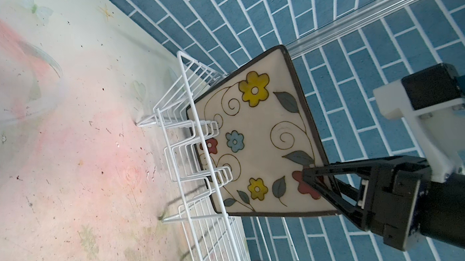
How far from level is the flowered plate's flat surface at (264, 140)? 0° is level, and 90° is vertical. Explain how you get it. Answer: Normal (right, down, forward): [-0.48, 0.14, -0.87]
Up: [0.92, -0.31, -0.26]
Result: 75 degrees
